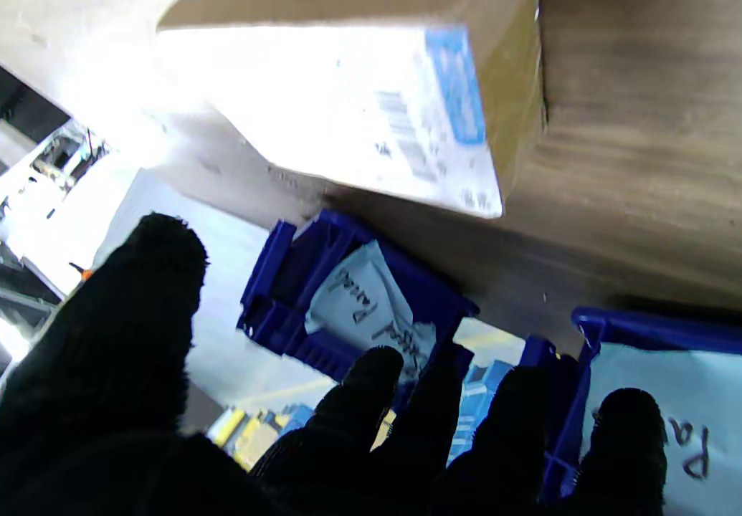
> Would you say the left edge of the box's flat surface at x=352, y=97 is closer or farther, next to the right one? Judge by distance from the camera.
farther
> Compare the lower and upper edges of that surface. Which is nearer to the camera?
upper
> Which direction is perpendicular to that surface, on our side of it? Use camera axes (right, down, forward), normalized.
(-0.48, 0.83, -0.28)
